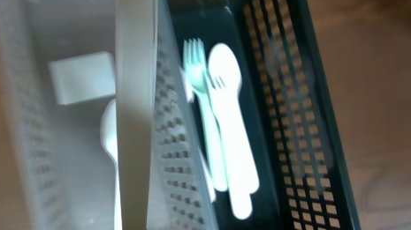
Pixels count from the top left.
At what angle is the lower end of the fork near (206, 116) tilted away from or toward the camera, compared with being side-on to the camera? 2° toward
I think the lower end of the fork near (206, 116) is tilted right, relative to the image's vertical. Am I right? yes
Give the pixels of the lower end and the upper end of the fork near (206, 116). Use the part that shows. (224, 190) and (188, 40)
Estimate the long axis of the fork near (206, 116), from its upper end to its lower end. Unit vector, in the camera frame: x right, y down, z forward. [0.24, 0.97, -0.04]
